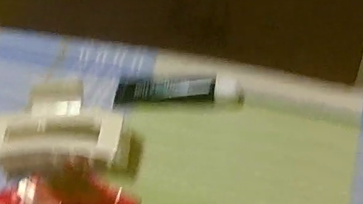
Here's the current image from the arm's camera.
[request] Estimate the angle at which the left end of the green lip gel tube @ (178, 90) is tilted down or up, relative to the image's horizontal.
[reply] 0 degrees
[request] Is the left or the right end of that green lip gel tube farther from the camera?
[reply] The left end
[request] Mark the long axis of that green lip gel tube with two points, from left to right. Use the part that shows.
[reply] (113, 91) and (242, 90)
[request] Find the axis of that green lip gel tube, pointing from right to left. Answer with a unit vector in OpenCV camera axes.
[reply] (-0.97, 0.00, 0.24)
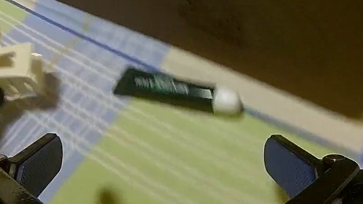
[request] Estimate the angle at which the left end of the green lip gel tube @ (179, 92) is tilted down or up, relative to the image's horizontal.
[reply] 13 degrees up
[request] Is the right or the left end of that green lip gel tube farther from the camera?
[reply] The left end
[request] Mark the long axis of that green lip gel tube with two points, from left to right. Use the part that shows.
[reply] (116, 77) and (242, 106)
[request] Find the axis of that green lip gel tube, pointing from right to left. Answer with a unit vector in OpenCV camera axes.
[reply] (-0.91, -0.22, 0.35)
